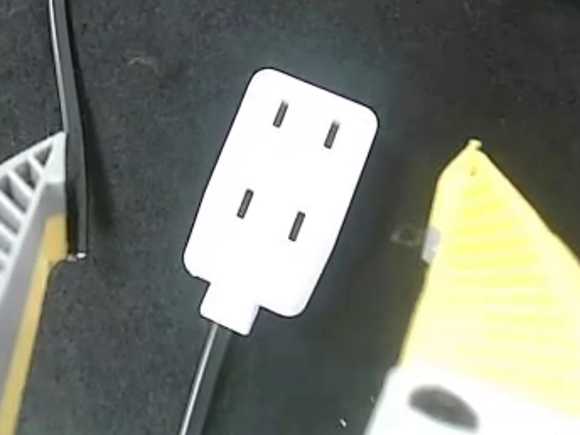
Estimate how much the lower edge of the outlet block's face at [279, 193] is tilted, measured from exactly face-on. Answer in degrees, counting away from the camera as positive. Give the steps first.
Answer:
Normal (right, down, forward): (0.12, -0.05, -0.99)
Result: -5
